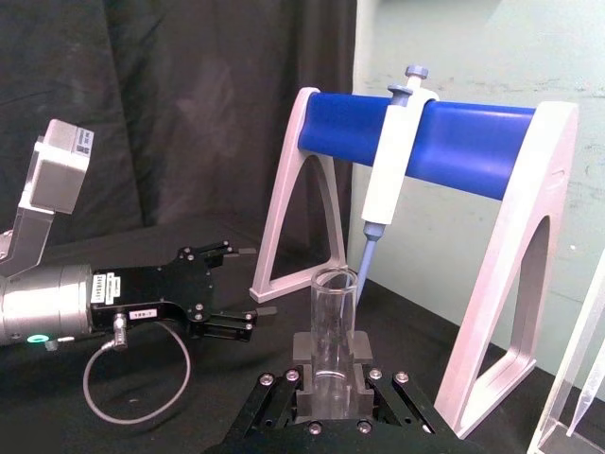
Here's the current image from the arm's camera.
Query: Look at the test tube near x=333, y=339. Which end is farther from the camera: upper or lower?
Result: Lower
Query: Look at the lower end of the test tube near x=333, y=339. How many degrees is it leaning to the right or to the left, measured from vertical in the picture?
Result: Right by 2 degrees
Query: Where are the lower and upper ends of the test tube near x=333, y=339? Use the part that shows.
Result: x=336, y=418 and x=330, y=268
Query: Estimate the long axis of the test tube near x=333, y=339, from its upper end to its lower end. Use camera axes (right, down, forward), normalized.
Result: x=0.05, y=0.98, z=0.20
